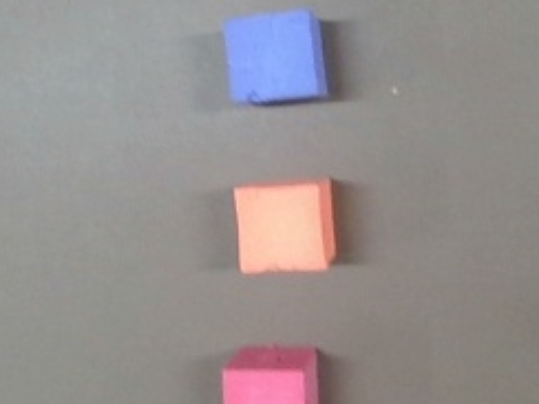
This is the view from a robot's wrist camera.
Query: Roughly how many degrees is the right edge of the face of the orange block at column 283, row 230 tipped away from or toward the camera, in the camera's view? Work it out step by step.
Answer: Normal (right, down, forward): [-0.21, 0.08, -0.97]
Result: toward by 11 deg
